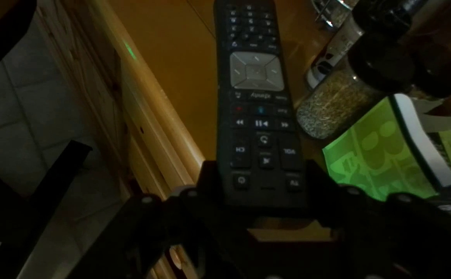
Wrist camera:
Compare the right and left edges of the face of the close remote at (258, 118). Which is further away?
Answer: right
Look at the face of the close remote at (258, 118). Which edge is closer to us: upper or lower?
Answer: lower
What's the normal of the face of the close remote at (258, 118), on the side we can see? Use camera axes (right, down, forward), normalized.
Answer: (0.15, -0.49, -0.86)
